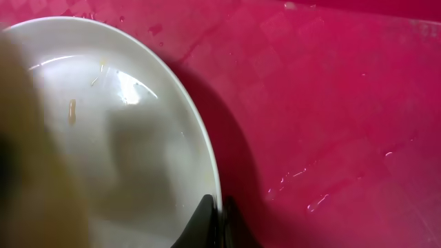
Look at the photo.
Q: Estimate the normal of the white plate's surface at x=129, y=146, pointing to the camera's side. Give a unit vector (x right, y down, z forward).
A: [-0.21, -0.04, -0.98]
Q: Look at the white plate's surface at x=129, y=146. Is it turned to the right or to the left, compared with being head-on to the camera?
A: left
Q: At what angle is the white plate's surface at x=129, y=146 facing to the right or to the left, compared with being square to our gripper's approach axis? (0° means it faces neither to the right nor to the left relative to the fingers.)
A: 14° left
